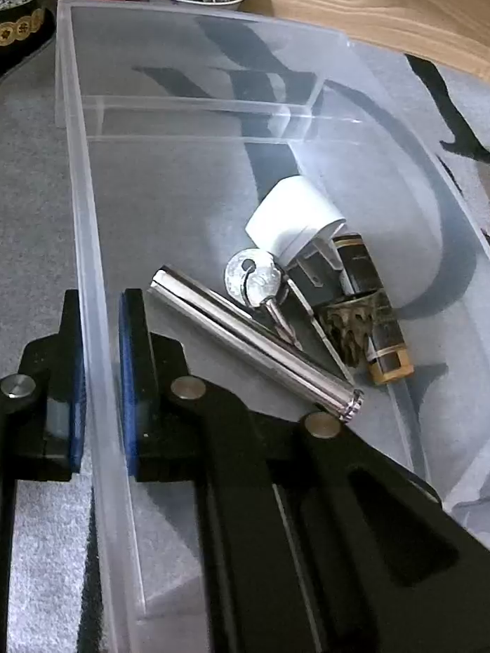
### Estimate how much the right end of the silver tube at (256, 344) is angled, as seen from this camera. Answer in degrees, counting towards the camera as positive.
-6

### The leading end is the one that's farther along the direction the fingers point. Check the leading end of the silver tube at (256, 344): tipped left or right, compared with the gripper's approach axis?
left

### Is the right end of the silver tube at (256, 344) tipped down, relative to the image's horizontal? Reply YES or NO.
YES

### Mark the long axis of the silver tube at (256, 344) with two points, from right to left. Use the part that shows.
(356, 413) and (156, 272)

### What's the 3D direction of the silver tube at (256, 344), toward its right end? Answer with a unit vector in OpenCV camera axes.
x=0.81, y=0.58, z=0.05

